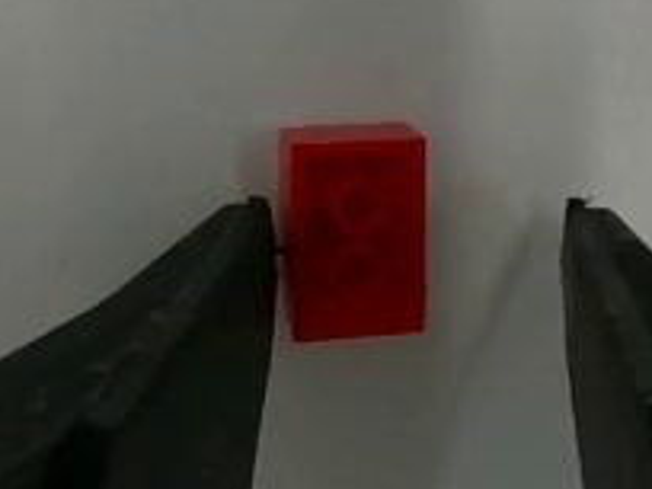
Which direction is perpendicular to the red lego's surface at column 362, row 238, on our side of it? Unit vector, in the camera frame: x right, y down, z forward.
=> x=0.09, y=0.27, z=-0.96
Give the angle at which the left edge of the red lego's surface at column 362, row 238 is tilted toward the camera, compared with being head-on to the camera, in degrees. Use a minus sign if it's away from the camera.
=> 7
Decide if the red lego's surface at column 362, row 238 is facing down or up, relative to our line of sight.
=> Down.
